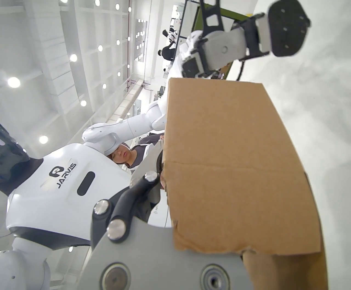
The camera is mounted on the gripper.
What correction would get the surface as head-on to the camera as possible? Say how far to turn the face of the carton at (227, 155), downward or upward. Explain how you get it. Normal (right, down, forward): x=0.03, y=-0.55, z=-0.84
Result: turn it 31° down
